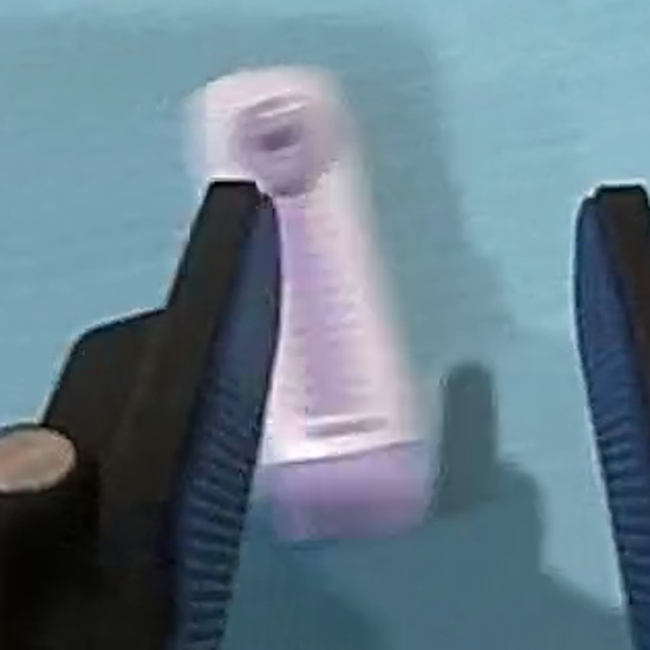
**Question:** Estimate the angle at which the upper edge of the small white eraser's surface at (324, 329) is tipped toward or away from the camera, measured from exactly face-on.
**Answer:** 16 degrees away.

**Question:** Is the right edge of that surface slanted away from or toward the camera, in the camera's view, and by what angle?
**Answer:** 7 degrees away.

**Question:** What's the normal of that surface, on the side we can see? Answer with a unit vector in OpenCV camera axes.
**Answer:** [0.12, -0.28, -0.95]

